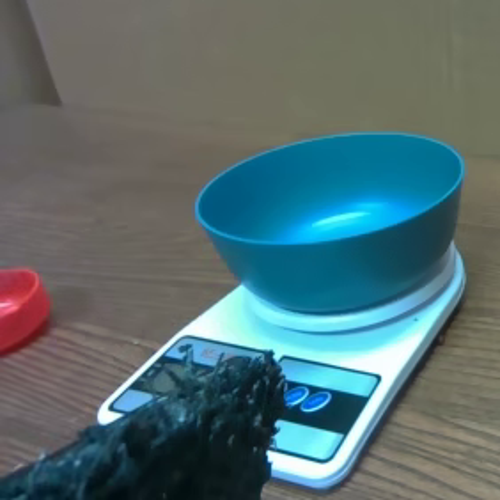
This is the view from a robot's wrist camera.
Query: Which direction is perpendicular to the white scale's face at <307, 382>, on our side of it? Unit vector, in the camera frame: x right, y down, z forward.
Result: (-0.28, -0.80, -0.53)
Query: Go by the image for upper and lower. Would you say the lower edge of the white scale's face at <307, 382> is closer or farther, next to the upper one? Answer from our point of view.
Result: Closer
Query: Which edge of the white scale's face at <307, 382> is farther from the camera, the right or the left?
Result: The left edge
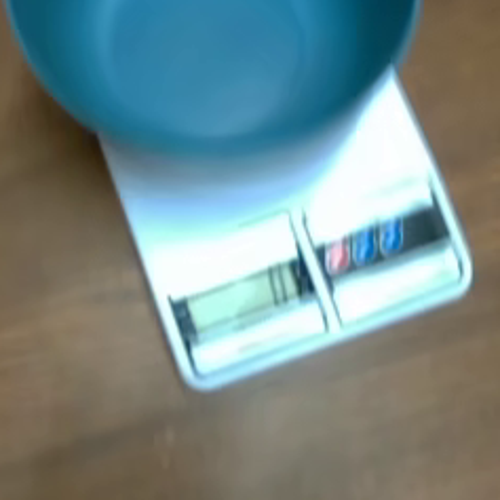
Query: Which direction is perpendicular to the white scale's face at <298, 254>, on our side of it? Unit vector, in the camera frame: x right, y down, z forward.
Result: (0.12, -0.11, -0.99)
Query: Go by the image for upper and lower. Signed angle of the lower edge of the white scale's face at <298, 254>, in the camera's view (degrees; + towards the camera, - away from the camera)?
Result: 6
